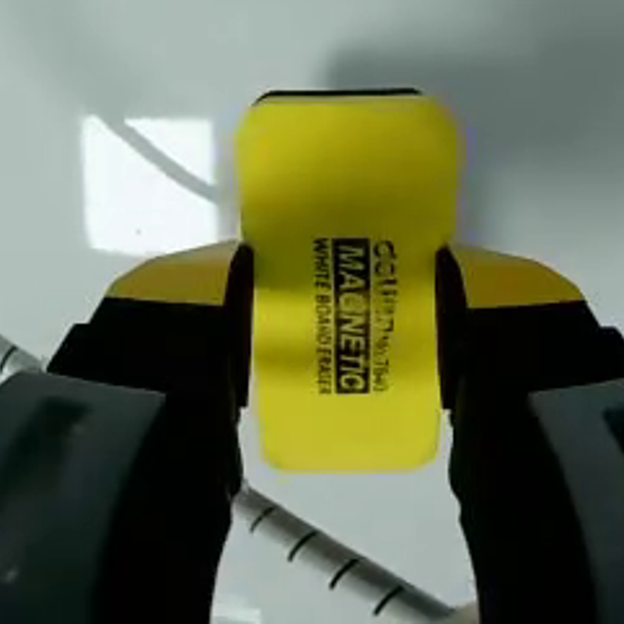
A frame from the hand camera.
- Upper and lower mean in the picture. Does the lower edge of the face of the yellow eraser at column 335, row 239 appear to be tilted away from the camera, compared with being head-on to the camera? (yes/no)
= yes
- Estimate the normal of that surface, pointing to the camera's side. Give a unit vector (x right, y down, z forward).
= x=-0.03, y=0.34, z=-0.94
